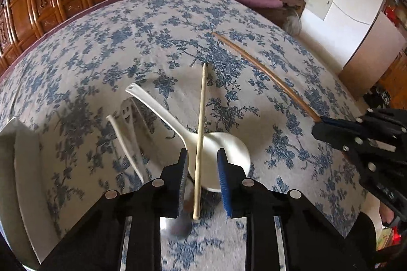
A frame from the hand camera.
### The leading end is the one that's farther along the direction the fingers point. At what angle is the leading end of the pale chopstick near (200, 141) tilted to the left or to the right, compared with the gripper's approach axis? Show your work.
Ends: upper (205, 62); lower (195, 220)
Axis, lower to upper (right, down, forward): (0.04, -0.86, 0.51)
Fingers: (-0.01, -0.39, 0.92)
Result: 3° to the right

